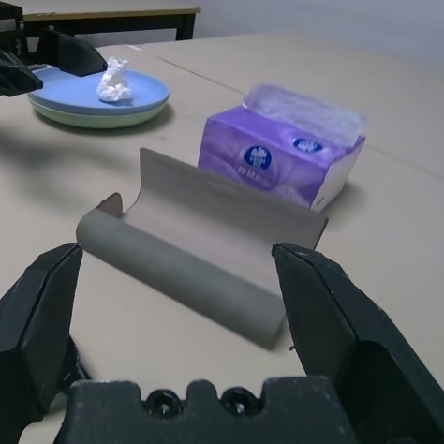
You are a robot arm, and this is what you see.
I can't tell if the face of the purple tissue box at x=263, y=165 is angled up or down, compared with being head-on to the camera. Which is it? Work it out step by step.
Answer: Normal (right, down, forward): (-0.54, 0.31, -0.78)
Result: down
